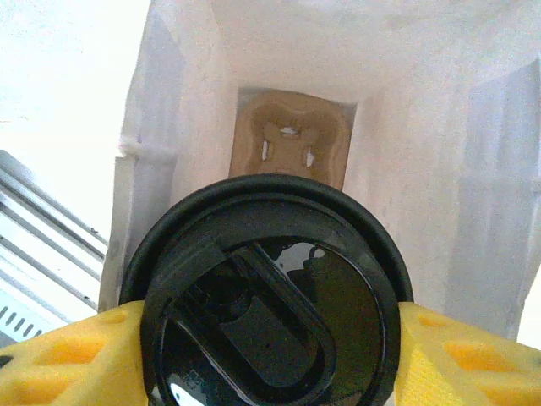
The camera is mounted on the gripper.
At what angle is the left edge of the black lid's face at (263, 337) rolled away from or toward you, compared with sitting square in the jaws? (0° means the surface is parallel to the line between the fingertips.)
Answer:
5 degrees toward.
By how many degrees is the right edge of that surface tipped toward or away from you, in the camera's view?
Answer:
4 degrees away.
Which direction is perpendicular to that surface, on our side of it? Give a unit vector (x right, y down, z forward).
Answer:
(0.09, 0.00, -1.00)
